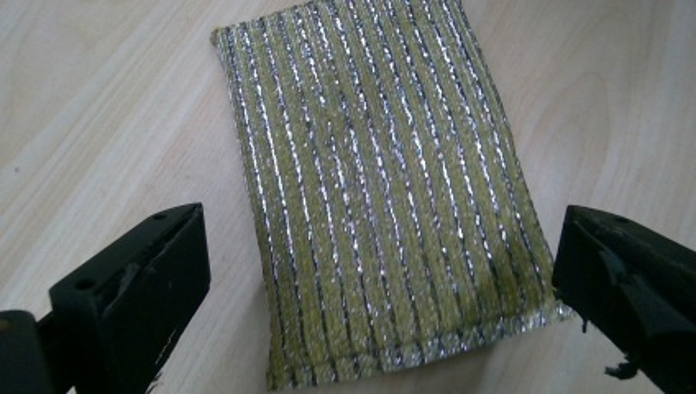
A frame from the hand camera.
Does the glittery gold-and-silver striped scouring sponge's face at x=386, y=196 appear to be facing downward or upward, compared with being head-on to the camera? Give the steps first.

Normal (right, down, forward): [-0.04, -0.23, -0.97]
Result: Upward.

